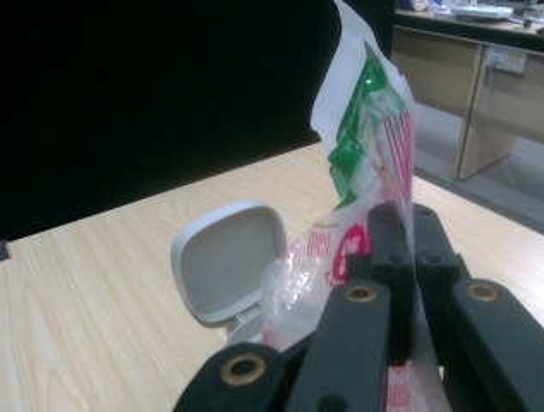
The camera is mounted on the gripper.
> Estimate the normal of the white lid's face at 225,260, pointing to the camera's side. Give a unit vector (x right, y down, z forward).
x=0.61, y=0.41, z=-0.68
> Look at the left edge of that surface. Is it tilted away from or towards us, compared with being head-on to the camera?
Towards.
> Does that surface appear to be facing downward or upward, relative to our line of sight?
Down.
